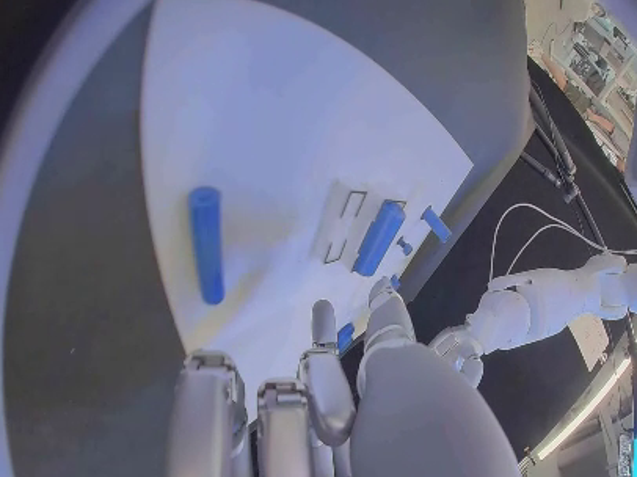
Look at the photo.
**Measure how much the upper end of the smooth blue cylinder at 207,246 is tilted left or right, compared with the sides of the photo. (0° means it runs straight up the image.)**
Left by 5 degrees.

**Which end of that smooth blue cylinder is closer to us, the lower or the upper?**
The upper end.

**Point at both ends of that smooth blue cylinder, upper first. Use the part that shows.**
204,186 and 214,304

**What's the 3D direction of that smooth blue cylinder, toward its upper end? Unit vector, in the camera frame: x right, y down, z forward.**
[0.27, -0.79, -0.55]

